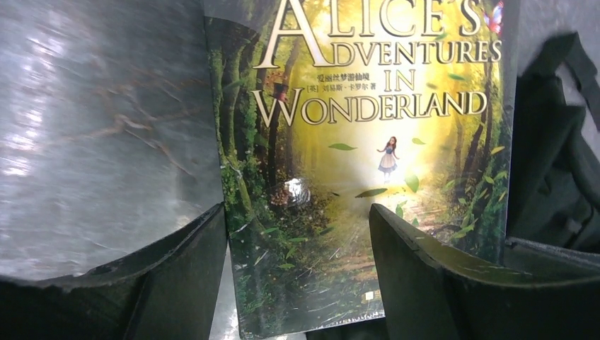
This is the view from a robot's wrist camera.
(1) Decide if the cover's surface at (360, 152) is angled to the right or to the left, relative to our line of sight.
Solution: To the right.
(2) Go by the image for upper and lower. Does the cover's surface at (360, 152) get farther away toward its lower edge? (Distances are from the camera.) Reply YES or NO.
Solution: YES
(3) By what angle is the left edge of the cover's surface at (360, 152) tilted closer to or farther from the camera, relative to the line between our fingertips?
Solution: Closer to the camera by 11°.
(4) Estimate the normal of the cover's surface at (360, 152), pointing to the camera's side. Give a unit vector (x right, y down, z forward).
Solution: (0.18, 0.18, -0.97)
